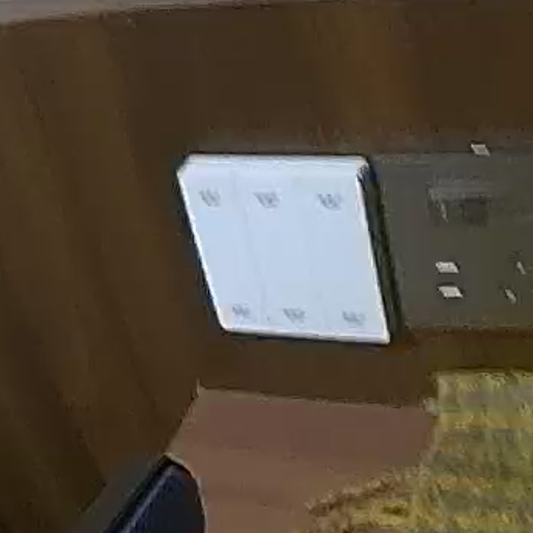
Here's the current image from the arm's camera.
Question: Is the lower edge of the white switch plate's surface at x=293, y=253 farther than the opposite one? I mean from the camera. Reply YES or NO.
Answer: YES

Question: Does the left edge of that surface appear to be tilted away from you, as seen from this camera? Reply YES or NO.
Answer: YES

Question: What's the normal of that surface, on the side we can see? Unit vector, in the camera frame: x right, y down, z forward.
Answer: [-0.38, 0.56, -0.74]

